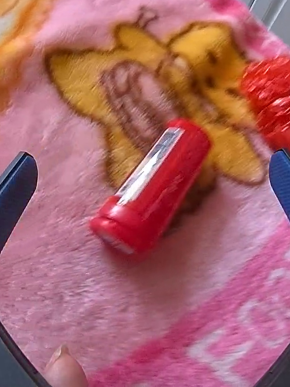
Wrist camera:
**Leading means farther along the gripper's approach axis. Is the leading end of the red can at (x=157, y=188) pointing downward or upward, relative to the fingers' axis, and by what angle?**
22° up

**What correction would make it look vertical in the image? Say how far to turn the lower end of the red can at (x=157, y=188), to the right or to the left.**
turn it 34° right

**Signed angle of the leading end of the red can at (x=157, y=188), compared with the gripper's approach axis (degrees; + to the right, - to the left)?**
32

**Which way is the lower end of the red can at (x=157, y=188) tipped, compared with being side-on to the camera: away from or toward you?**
toward

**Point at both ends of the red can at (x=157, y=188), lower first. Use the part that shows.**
(x=114, y=249) and (x=197, y=125)

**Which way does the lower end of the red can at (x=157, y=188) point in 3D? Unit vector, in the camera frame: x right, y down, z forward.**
(-0.51, 0.75, -0.43)

